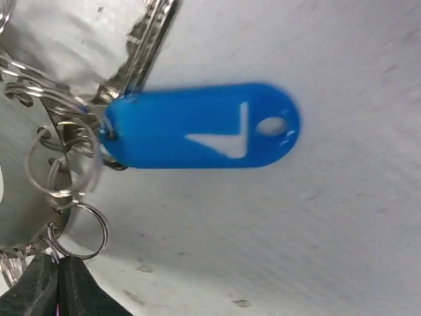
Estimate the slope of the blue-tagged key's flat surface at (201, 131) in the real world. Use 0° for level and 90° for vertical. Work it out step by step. Normal (right, down, forward): x=-0.10, y=0.53, z=-0.84
Up: x=-0.16, y=0.57, z=-0.80
Result: 5 deg
